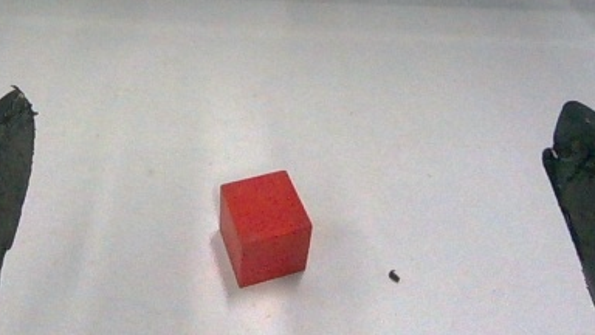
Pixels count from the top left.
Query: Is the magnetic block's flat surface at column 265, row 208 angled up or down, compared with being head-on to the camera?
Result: up
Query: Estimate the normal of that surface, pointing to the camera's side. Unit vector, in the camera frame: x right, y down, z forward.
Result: (0.04, -0.62, -0.78)
